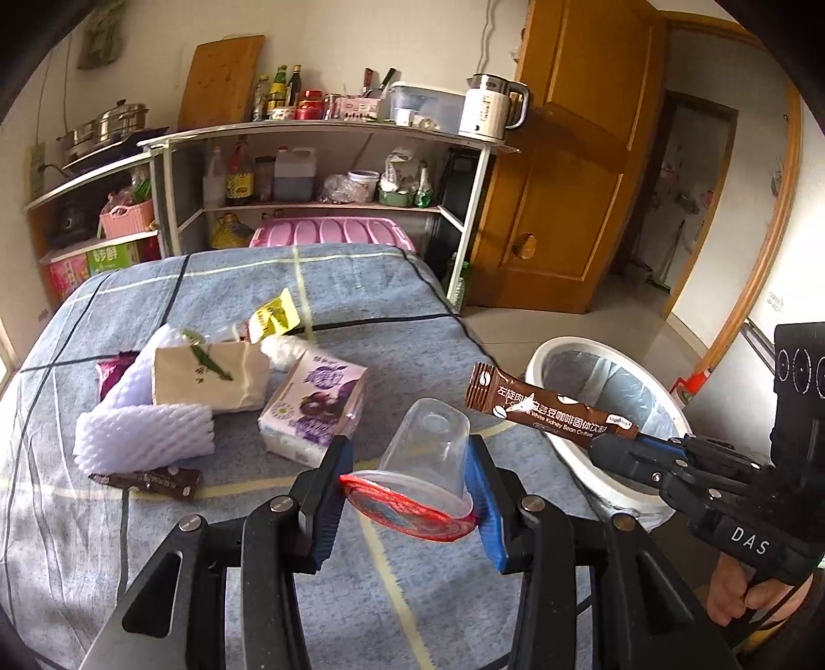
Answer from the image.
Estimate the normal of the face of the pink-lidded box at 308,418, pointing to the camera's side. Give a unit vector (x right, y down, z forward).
x=0.24, y=-0.77, z=-0.60

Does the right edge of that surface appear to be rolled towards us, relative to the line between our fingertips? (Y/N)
N

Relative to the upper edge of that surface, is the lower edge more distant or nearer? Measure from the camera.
nearer

